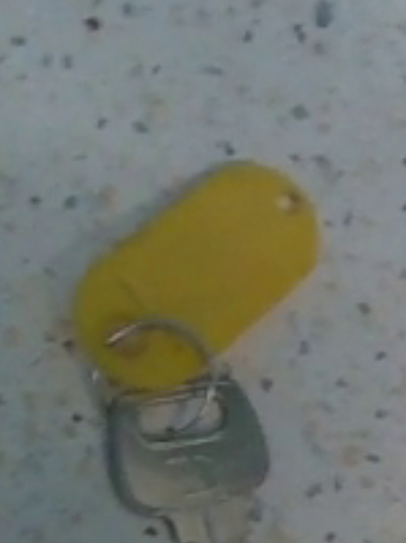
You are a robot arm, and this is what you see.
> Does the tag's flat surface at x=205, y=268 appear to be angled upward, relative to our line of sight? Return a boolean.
true
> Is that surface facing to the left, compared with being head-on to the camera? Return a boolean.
false
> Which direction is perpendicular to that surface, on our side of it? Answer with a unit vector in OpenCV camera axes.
(0.39, -0.35, -0.85)
